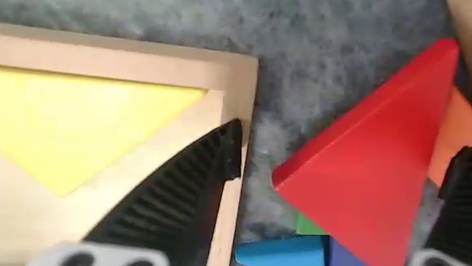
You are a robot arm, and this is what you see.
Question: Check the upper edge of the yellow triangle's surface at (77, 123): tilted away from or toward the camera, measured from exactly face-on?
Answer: toward

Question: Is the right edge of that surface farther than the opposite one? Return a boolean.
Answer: false

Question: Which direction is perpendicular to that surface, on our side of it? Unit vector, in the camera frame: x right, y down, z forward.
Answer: [-0.07, 0.60, -0.80]

